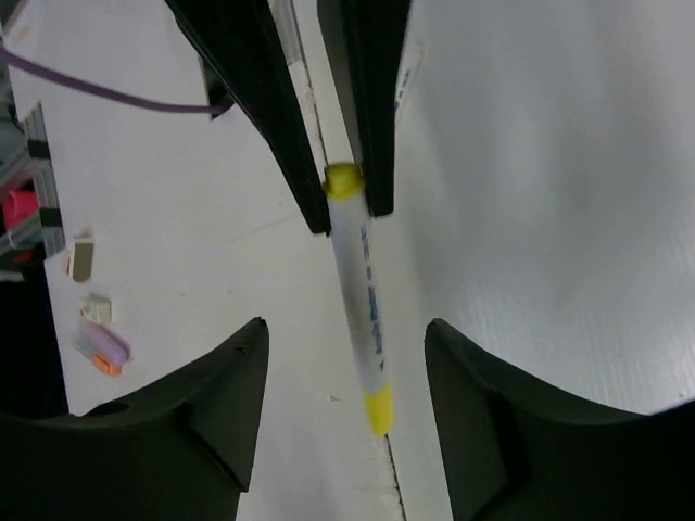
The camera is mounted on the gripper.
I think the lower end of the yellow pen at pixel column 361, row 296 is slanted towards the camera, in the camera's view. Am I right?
No.
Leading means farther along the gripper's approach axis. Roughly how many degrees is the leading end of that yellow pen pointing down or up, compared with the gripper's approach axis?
74 degrees up.
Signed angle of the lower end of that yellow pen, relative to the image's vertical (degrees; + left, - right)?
-9
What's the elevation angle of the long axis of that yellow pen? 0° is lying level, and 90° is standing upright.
28 degrees.
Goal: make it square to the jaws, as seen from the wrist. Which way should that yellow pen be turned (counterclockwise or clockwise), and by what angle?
Turn it 8 degrees clockwise.
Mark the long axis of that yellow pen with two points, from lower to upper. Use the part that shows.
column 384, row 435 and column 339, row 163
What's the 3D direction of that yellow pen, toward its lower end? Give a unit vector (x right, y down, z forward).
[0.15, 0.84, 0.53]
